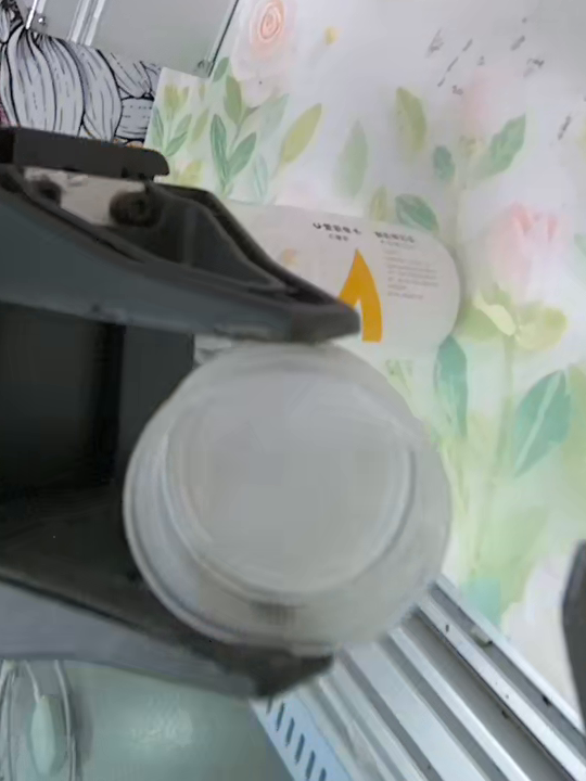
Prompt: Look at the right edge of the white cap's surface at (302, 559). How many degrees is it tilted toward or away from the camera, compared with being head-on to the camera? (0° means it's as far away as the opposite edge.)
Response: 2° toward the camera

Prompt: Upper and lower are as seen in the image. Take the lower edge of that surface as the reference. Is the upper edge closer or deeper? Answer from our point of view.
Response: closer

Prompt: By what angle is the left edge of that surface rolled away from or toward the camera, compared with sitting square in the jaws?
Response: 5° away from the camera

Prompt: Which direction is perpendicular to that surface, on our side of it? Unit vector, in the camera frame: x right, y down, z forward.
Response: x=-0.05, y=0.15, z=-0.99

